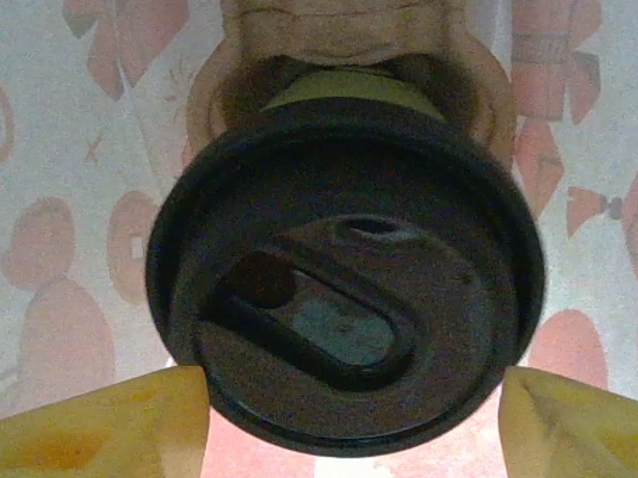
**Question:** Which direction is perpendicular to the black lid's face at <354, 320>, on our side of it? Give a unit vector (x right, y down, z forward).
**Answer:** (-0.12, 0.57, -0.81)

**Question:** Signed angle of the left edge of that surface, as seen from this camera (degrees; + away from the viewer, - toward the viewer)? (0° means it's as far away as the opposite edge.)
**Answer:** 5

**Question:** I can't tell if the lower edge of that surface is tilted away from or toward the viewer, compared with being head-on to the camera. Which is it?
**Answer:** Away from the viewer.

